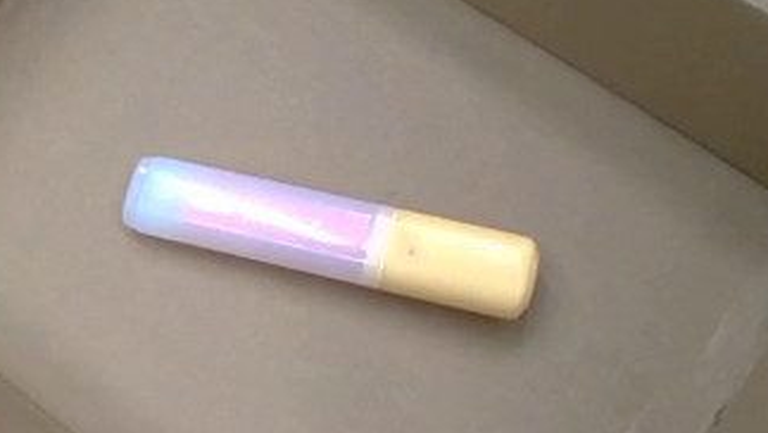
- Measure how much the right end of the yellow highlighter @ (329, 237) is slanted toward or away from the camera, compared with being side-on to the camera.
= 10° toward the camera.
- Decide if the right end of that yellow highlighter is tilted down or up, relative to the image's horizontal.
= Down.
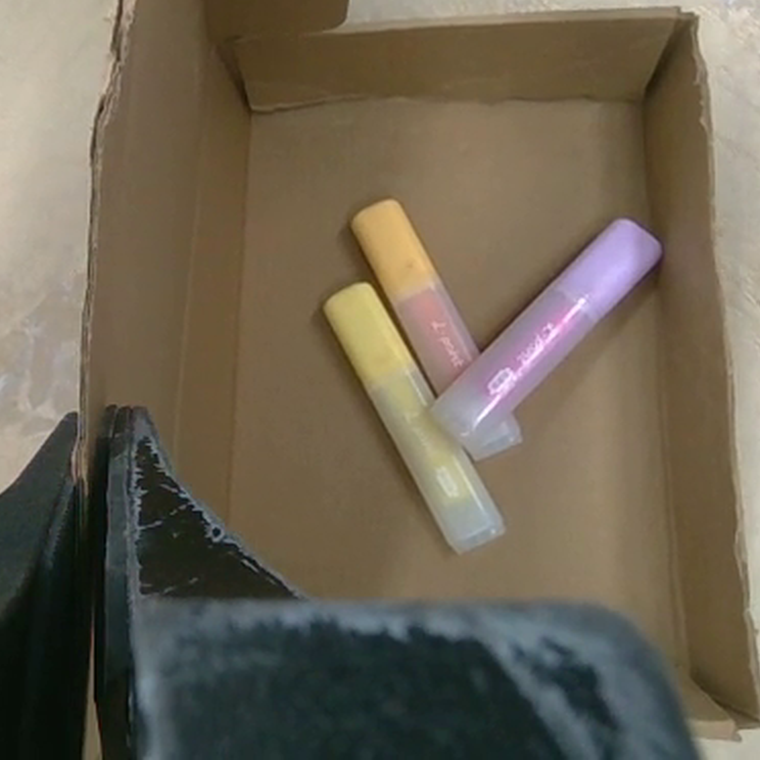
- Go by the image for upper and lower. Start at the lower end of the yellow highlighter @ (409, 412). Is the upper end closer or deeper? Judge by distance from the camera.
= Deeper.
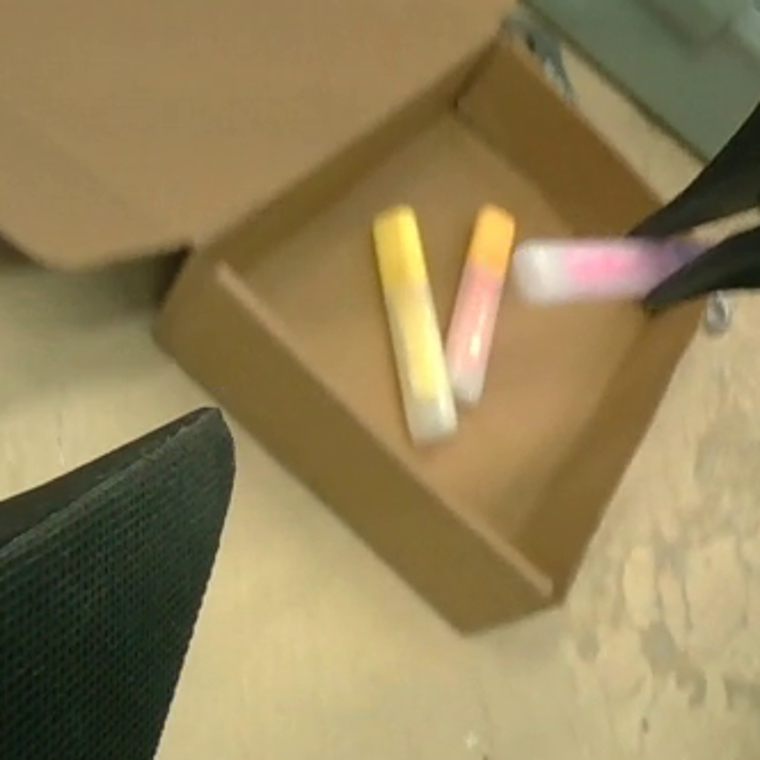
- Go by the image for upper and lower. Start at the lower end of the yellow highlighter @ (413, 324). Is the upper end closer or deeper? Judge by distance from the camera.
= Deeper.
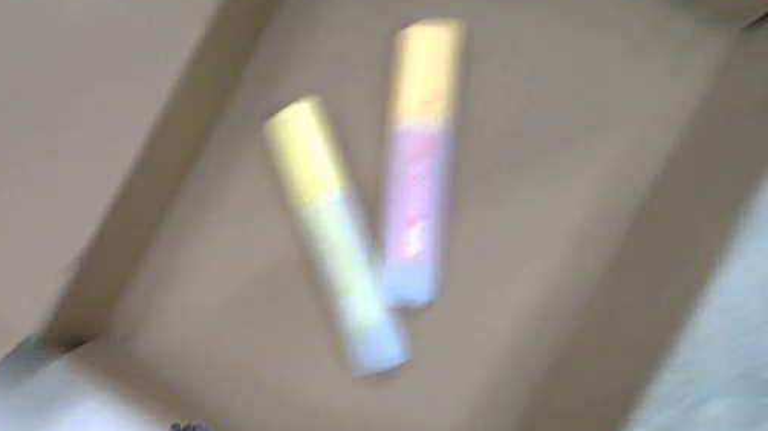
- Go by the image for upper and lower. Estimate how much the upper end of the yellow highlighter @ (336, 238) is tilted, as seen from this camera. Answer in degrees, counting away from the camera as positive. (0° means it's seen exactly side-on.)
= 4
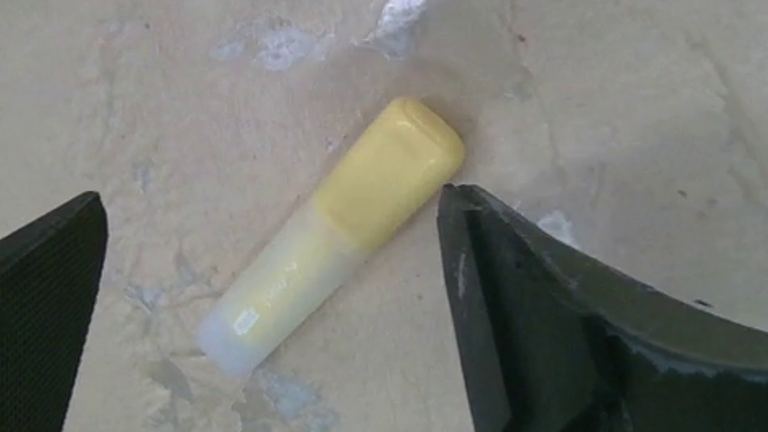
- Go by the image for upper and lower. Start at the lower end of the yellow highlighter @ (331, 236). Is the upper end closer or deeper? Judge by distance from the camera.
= Closer.
